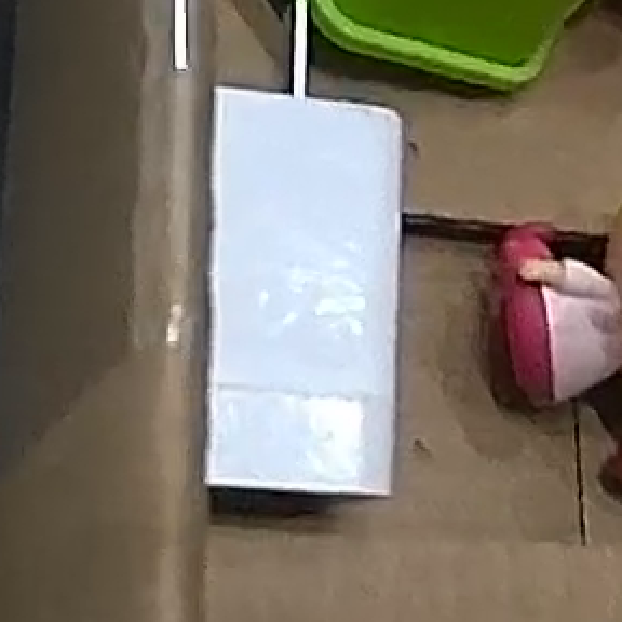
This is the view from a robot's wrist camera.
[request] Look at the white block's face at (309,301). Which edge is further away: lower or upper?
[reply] Upper
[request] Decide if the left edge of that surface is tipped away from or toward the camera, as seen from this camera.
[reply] Toward
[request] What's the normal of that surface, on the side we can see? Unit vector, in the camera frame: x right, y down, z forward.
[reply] x=0.39, y=-0.14, z=-0.91
